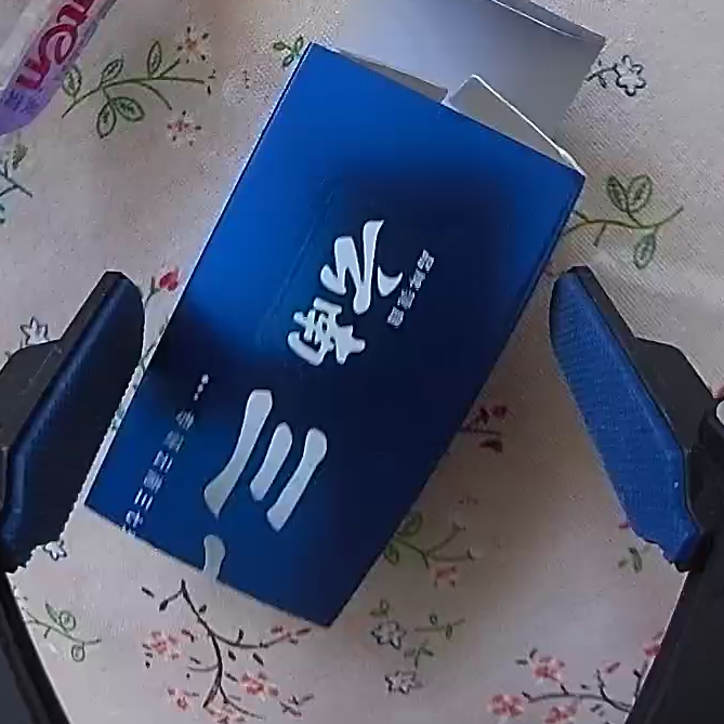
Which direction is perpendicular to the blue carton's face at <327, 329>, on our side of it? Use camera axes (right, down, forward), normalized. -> [-0.08, 0.23, -0.97]
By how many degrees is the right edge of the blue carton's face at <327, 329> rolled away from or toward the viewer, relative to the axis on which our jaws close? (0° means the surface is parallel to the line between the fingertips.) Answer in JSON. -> {"direction": "toward", "degrees": 7}
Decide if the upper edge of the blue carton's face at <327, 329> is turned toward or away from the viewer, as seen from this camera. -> Toward.
